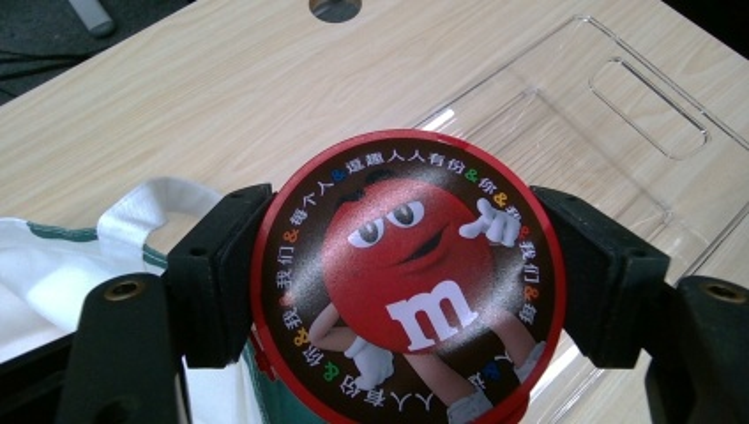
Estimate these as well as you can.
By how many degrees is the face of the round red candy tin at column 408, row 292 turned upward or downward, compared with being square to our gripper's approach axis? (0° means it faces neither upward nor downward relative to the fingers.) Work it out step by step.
Normal (right, down, forward): x=0.00, y=-0.23, z=-0.97
Fingers: x=0.00, y=-0.32, z=0.95
Result: upward by 32 degrees
